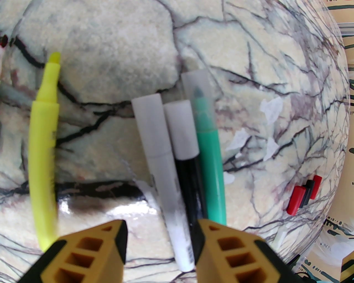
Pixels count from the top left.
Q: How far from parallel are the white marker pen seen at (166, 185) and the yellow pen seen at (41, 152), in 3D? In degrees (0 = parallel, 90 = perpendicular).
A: 24 degrees
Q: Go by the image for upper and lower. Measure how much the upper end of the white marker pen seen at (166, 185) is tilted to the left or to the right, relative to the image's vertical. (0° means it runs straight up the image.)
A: Left by 14 degrees
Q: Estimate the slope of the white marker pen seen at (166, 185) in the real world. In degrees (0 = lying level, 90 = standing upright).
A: 1 degree
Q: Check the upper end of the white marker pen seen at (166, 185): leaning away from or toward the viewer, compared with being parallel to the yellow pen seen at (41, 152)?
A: Toward
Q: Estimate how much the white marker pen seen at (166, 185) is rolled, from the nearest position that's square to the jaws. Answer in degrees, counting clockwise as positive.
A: -14
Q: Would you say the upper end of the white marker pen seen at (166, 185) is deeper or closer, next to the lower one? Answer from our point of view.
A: Closer
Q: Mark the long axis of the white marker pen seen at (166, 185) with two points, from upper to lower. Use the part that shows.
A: (145, 96) and (188, 271)
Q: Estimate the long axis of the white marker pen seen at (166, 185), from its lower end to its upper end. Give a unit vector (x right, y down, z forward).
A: x=-0.20, y=-0.94, z=-0.27
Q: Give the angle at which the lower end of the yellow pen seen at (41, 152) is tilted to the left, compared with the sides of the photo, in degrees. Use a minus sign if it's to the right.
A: 2
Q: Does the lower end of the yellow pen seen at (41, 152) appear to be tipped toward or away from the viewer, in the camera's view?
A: Away
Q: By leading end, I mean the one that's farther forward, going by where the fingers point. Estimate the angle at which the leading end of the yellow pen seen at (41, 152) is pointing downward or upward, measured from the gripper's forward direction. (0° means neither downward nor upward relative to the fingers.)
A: Up by 68 degrees
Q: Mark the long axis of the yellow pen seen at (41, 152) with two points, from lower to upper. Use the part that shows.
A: (50, 251) and (57, 52)
